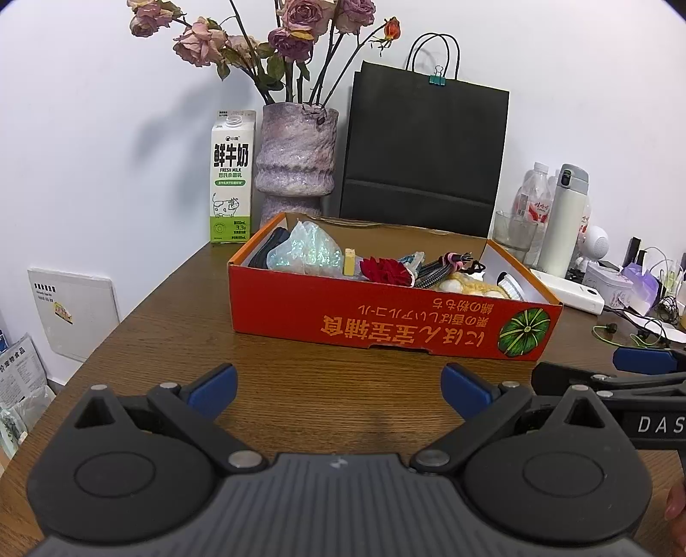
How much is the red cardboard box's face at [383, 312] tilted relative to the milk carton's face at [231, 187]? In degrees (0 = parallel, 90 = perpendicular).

15 degrees

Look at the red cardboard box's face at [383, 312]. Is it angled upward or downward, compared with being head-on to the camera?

down

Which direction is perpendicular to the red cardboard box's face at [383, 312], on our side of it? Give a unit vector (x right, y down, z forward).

x=-0.05, y=0.45, z=-0.89

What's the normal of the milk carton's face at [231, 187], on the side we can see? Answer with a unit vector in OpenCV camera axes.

x=0.20, y=0.40, z=-0.90

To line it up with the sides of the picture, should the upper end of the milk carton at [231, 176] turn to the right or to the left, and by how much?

turn it 3 degrees left

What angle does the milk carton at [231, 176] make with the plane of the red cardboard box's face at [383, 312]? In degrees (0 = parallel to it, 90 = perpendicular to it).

5 degrees

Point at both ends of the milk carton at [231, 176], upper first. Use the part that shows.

[237, 110] and [229, 242]

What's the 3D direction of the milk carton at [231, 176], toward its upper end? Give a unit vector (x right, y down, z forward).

x=0.12, y=-0.92, z=-0.37

